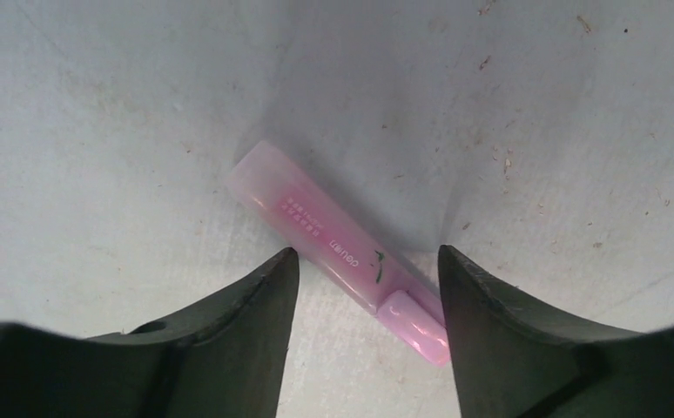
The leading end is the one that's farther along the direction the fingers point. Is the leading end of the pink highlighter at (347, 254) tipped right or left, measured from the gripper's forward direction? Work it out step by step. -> Ends: left (243, 158); right (454, 353)
Axis, right to left (right, down, forward): (-0.71, -0.69, -0.13)
Fingers: (0.05, -0.77, 0.64)
Result: Left
